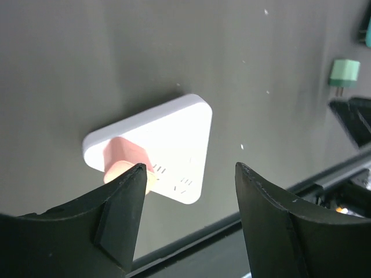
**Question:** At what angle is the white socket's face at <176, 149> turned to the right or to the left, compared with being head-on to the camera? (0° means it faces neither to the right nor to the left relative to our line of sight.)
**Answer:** To the right by 24 deg.

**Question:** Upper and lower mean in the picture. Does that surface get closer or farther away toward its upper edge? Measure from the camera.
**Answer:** Closer.

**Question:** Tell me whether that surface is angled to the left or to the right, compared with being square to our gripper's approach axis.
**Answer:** To the right.

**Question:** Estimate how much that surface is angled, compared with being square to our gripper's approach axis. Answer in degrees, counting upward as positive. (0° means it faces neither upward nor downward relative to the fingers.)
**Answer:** 20

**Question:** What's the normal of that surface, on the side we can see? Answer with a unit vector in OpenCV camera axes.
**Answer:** x=0.39, y=0.45, z=-0.80

